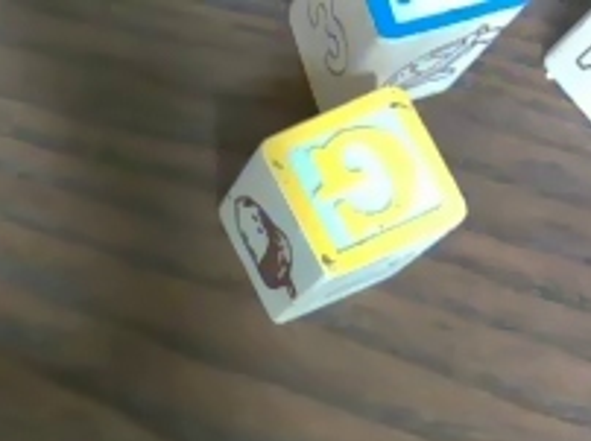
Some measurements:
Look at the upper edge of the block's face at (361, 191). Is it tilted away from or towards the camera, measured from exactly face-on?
away
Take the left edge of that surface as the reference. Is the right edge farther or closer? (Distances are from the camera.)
farther
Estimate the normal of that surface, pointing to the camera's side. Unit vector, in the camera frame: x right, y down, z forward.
(0.31, -0.36, -0.88)
